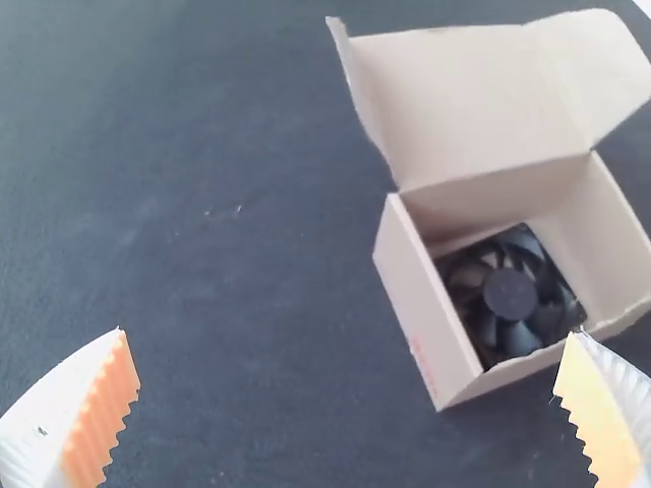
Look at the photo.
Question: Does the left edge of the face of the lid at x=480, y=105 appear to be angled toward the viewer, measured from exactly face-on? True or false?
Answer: true

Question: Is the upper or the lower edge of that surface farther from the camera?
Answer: the upper edge

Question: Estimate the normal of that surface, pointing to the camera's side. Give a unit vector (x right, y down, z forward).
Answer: x=0.11, y=-0.35, z=-0.93

